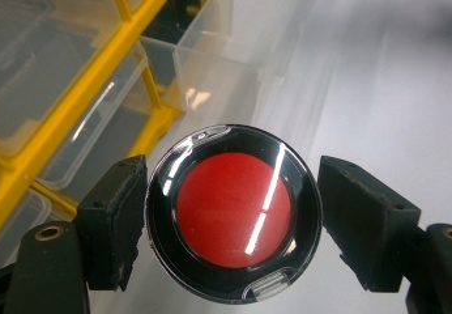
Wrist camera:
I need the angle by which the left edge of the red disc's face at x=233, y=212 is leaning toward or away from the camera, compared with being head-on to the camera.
4° toward
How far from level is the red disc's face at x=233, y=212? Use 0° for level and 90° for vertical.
11°
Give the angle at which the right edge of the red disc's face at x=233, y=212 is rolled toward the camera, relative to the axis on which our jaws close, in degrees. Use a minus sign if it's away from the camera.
1
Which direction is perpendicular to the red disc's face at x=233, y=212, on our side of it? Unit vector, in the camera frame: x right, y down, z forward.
[0.05, -0.32, -0.95]
